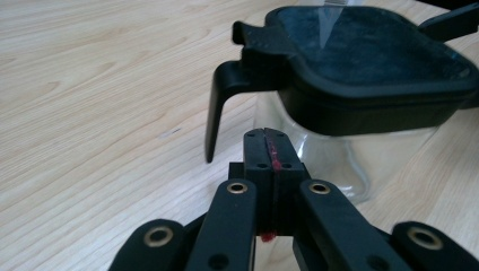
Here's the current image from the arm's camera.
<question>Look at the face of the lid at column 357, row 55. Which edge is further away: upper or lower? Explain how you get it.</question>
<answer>Normal (right, down, forward): (0.05, -0.64, -0.76)
Result: upper</answer>
